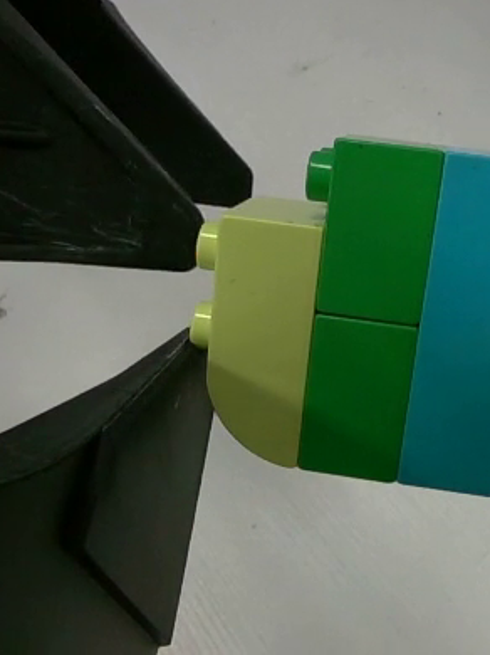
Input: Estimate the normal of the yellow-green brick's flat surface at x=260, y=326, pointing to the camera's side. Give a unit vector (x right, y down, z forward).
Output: x=-0.26, y=0.22, z=-0.94
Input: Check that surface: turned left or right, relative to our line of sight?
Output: Left
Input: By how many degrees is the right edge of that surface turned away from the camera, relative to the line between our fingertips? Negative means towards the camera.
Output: -5
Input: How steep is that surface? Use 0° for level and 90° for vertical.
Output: 30°
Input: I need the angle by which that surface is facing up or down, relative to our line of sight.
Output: 13° down
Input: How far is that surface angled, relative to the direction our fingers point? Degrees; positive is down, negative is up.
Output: -43
